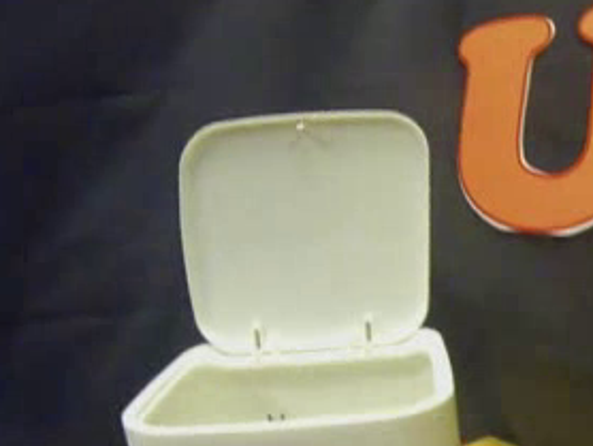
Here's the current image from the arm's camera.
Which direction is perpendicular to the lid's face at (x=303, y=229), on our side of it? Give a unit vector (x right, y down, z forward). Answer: (-0.14, 0.17, -0.98)
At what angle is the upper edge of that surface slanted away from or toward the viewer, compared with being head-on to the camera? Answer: 10° toward
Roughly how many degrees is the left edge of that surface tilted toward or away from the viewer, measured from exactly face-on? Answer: 7° away
